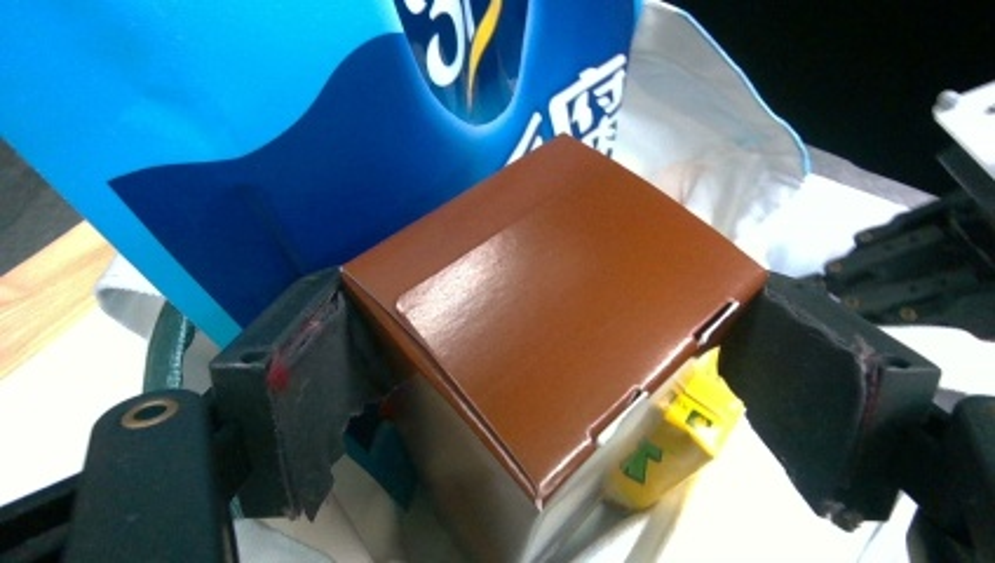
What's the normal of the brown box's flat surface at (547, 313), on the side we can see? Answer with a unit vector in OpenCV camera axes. [0.04, -0.53, -0.85]
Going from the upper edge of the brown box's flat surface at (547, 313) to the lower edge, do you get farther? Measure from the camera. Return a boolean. False
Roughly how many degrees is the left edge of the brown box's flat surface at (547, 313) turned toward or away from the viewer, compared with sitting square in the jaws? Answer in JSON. {"direction": "toward", "degrees": 2}
